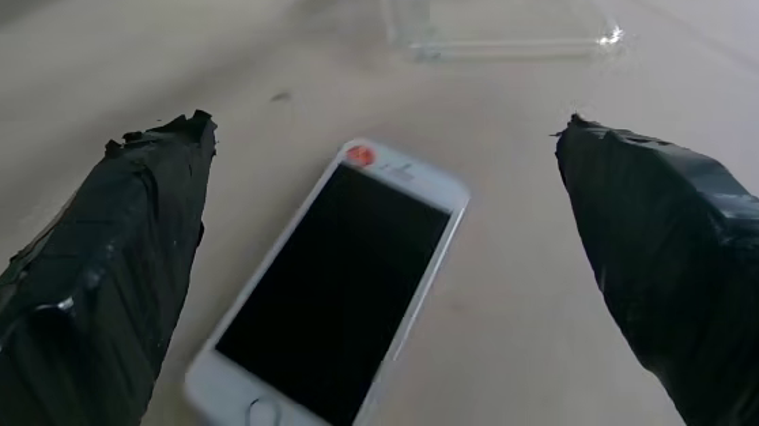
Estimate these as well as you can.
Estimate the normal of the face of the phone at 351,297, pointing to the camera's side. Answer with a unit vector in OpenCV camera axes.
x=0.10, y=-0.51, z=-0.85
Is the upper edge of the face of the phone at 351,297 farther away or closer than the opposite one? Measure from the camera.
farther away
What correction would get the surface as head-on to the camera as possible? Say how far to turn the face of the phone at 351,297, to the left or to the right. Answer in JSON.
{"turn": "left", "degrees": 4}
